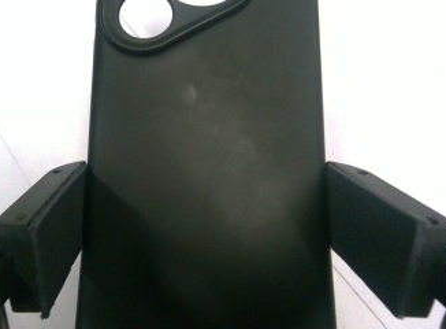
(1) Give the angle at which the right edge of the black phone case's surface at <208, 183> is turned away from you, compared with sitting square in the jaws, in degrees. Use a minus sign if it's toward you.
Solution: 2
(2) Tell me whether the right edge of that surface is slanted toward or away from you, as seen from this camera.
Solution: Away from me.
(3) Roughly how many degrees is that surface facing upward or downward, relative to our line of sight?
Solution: Upward by 2 deg.
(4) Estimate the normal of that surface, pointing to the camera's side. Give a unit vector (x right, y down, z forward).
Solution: x=0.20, y=-0.10, z=-0.98
